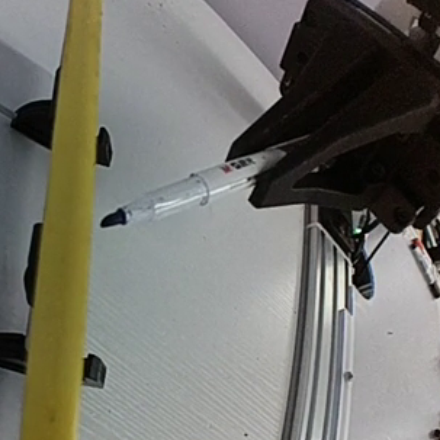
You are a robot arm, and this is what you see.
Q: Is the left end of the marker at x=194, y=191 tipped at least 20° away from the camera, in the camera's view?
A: no
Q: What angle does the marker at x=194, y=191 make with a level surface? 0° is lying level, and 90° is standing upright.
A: 17°
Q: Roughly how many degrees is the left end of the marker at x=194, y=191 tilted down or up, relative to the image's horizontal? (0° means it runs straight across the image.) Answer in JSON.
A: {"direction": "down", "degrees": 22}
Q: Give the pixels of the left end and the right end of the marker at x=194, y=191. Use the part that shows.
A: x=102, y=227 and x=286, y=154
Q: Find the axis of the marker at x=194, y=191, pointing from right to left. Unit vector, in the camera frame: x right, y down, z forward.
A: [-0.69, 0.31, -0.66]
